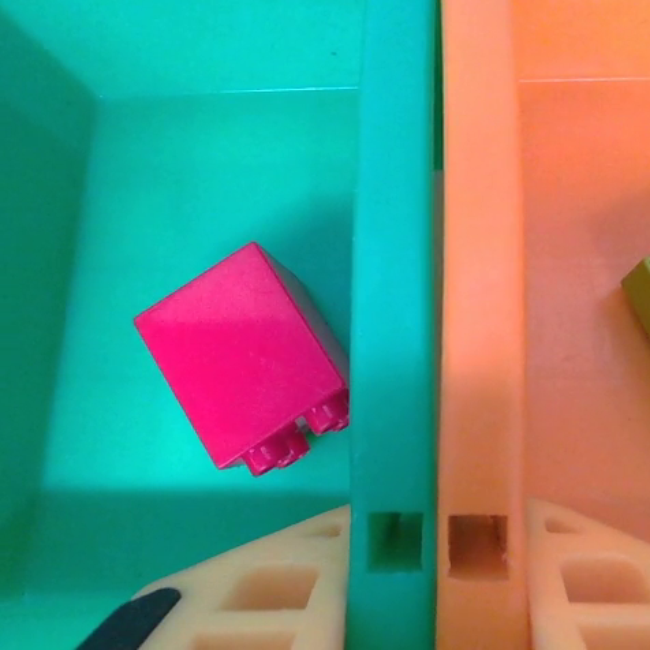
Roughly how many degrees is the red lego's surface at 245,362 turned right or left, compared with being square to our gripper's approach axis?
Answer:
Left by 2°
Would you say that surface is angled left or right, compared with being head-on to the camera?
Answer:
Left
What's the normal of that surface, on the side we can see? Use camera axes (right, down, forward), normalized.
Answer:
(-0.23, -0.17, -0.96)
